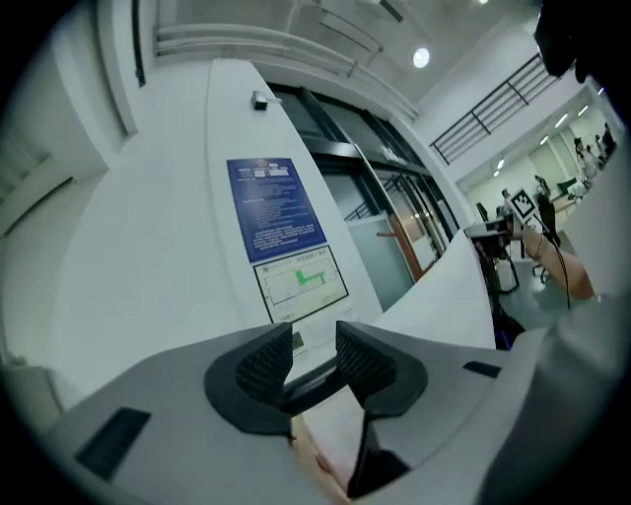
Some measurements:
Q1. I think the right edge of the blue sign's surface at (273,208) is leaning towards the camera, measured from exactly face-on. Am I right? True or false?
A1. false

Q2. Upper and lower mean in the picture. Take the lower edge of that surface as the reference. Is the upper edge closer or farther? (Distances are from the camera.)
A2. farther

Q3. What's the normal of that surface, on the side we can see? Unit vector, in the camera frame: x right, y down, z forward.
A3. [0.40, -0.30, -0.87]

